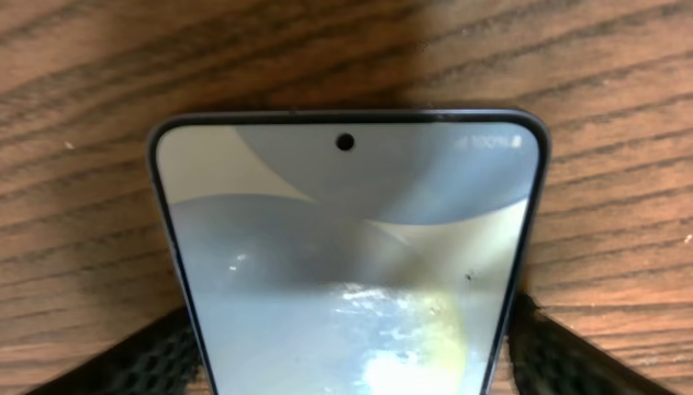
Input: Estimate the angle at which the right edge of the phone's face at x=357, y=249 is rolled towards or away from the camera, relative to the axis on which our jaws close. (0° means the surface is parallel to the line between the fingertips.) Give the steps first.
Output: Normal (right, down, forward): [0.01, 0.40, -0.92]
Line between the fingertips: [1.00, 0.01, 0.01]
Result: 0°
